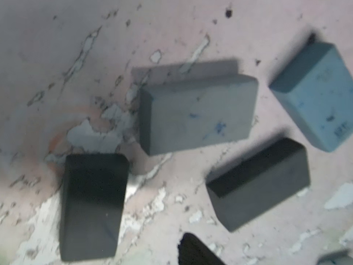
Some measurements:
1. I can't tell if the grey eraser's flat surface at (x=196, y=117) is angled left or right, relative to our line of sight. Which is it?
Right.
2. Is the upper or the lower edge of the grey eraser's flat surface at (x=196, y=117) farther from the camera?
The lower edge.
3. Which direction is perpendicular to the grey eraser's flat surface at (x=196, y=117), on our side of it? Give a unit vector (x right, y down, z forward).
(0.51, 0.45, -0.73)
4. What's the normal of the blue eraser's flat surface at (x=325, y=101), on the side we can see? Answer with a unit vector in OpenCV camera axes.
(0.48, 0.44, -0.76)
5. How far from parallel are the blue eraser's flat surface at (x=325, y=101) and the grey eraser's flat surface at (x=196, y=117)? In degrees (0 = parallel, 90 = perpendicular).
2°.
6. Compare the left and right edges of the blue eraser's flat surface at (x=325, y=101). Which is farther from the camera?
The right edge.
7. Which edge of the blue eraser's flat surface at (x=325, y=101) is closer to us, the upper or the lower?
The upper edge.
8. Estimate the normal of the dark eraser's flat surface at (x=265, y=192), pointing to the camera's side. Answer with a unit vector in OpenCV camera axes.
(0.51, 0.40, -0.77)
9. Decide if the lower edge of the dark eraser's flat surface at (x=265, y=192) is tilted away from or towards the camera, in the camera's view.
Away from the camera.
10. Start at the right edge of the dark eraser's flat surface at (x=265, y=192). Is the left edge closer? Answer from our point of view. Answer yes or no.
Yes.
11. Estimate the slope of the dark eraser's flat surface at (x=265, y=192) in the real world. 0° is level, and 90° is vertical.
2°.
